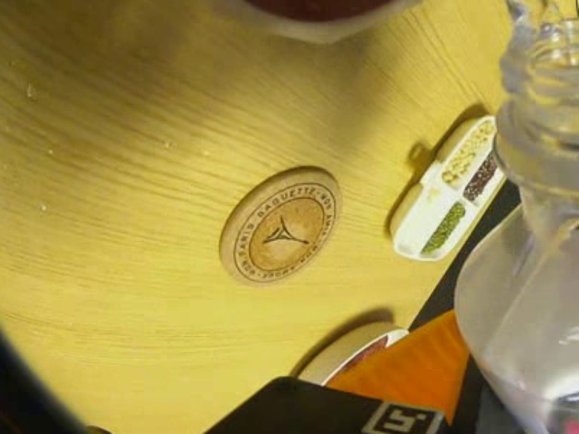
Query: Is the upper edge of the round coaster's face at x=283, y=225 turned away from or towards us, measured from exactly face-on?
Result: towards
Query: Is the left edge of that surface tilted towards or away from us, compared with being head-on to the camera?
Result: towards
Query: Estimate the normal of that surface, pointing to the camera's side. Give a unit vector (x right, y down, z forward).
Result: x=0.65, y=0.51, z=-0.56
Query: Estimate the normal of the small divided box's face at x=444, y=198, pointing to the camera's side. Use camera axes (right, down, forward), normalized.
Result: x=0.55, y=0.48, z=-0.68
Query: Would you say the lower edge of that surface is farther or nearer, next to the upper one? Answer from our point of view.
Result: farther
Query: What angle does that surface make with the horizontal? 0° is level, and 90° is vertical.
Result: 8°
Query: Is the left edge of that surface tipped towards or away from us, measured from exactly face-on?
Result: towards
